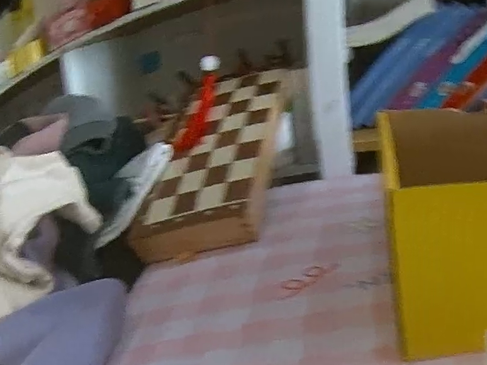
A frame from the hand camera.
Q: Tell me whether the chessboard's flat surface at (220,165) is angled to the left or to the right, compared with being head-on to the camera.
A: left
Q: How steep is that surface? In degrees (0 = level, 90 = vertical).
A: 25 deg
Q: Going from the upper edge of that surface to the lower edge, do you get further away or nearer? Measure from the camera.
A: nearer
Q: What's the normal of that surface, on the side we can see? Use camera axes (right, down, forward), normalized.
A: (-0.32, -0.70, -0.64)
